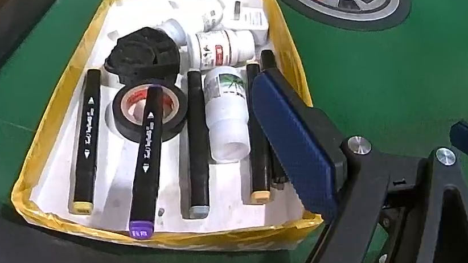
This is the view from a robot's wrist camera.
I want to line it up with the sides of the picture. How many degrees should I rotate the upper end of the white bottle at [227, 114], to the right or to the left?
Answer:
turn it 7 degrees right
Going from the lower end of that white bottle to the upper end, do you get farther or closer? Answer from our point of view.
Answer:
farther
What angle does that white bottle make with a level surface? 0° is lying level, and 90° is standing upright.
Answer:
7 degrees
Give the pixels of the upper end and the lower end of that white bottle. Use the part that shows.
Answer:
[221, 66] and [232, 162]
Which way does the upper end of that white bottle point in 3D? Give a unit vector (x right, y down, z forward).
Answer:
(-0.13, -0.88, 0.46)
